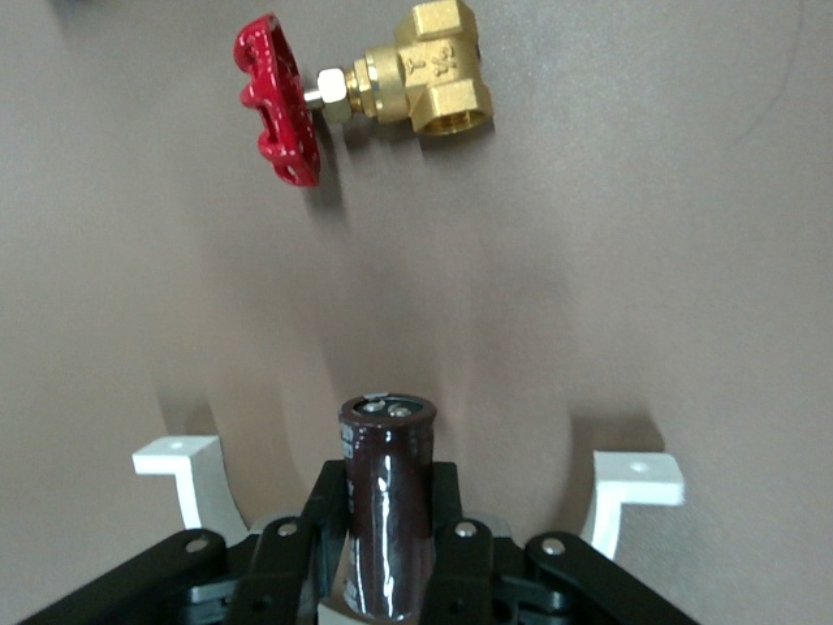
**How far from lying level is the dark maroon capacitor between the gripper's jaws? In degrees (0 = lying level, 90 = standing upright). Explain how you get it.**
Ends: lower (387, 620); upper (389, 393)
Axis, upper to lower (right, down, forward): [-0.02, 0.99, 0.13]
Up: [-0.23, 0.12, -0.96]
Result: 0 degrees

